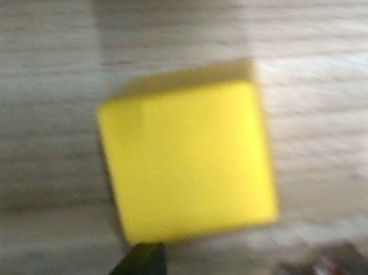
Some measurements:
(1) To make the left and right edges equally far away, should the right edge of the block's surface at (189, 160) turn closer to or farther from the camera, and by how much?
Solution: Turn it 10° farther from the camera
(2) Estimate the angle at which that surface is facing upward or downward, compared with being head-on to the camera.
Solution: 19° down
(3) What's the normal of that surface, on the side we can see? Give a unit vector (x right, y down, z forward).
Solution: (-0.18, 0.29, -0.94)
